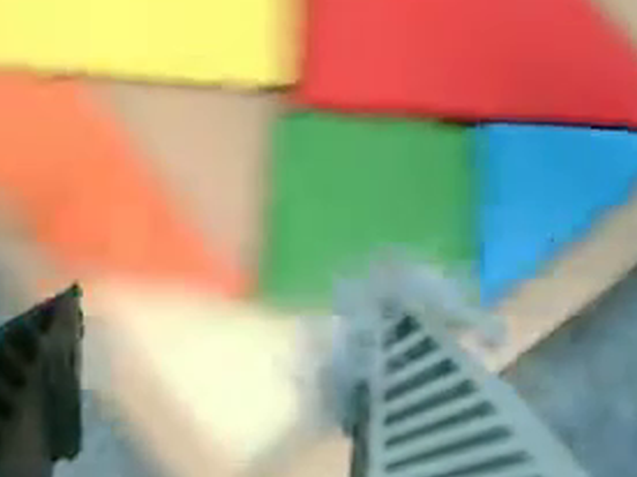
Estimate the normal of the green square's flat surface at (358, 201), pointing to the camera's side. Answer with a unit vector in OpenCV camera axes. (0.09, 0.13, -0.99)
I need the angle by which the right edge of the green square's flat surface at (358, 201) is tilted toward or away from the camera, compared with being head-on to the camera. Away from the camera by 7 deg
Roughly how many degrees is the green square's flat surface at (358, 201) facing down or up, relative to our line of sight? Down by 6 deg
